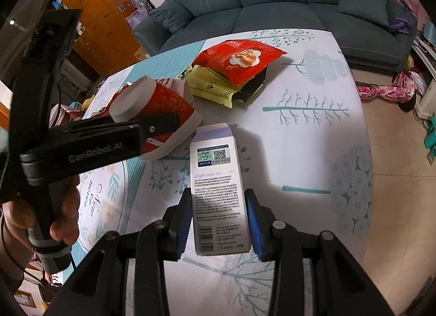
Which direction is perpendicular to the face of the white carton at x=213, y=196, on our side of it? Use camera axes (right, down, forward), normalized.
x=-0.15, y=-0.40, z=-0.90
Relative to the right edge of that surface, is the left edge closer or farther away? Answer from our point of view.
Farther away
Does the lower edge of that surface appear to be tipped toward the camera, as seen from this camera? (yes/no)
Yes
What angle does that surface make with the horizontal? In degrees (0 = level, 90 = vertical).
12 deg
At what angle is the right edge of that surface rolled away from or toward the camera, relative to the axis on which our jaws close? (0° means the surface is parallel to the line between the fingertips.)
Toward by 9 deg
